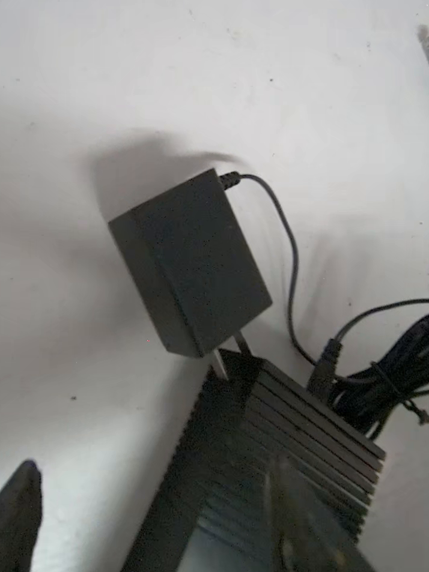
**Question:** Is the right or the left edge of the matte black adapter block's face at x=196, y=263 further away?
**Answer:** The right edge

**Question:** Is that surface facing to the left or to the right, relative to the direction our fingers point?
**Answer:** To the right

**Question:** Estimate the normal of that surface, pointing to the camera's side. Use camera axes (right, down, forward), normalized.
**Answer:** (0.54, -0.04, -0.84)

